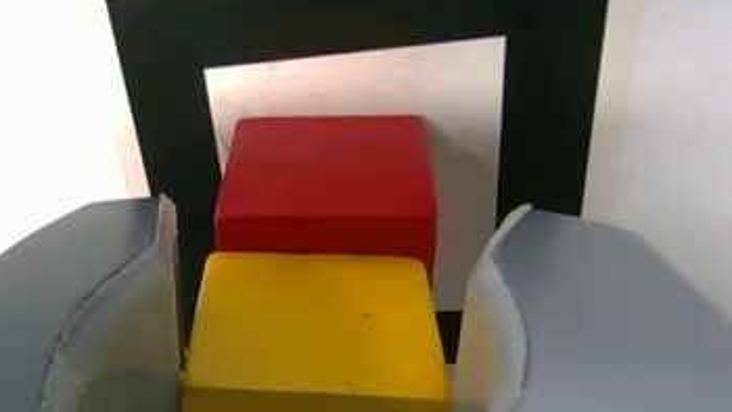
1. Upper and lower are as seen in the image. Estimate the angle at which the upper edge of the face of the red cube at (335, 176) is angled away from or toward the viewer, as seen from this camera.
away by 59 degrees
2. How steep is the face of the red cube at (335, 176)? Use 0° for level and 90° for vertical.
89 degrees
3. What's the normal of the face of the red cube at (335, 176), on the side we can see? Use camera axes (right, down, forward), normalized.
(0.03, -0.84, -0.55)
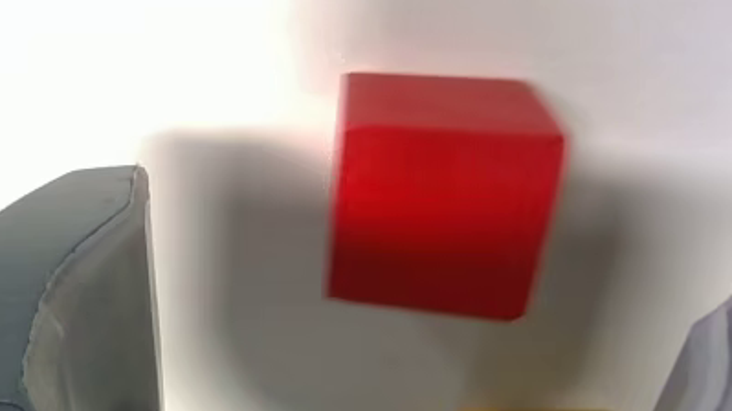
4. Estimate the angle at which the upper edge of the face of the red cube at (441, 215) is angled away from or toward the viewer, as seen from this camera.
toward by 24 degrees
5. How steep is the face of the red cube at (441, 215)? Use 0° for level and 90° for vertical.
1 degree
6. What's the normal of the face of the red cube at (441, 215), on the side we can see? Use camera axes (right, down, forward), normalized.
(0.04, 0.40, -0.92)
